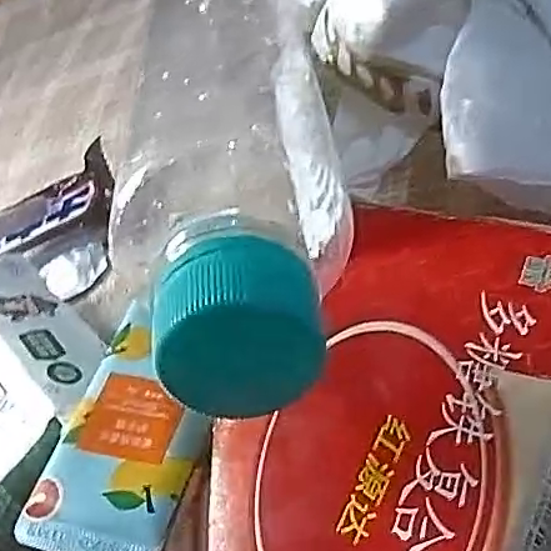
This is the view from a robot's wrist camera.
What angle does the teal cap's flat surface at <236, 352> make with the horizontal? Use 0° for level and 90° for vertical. 76 deg.
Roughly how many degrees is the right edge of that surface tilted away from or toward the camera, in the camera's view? Away from the camera by 4 deg.
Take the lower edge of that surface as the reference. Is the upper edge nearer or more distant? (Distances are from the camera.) Nearer.
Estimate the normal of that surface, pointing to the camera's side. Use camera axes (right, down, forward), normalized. [0.09, 0.55, -0.83]
